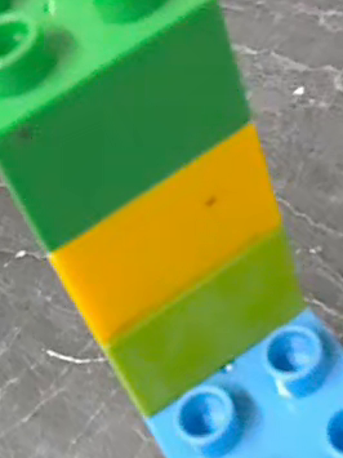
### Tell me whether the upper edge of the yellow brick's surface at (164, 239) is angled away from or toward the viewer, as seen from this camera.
toward the viewer

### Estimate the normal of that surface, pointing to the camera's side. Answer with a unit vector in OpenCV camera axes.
(0.40, 0.55, -0.73)

